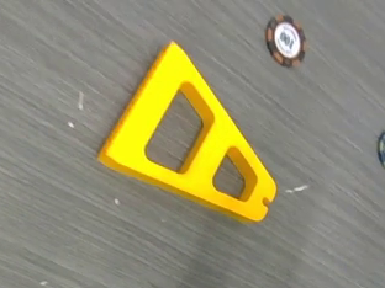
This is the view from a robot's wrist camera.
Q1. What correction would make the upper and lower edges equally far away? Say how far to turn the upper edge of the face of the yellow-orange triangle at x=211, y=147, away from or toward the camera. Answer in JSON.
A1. {"turn": "toward", "degrees": 16}

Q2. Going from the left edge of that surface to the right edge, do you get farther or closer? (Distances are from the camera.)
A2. farther

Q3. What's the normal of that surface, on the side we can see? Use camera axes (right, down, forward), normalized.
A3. (0.52, -0.24, -0.82)

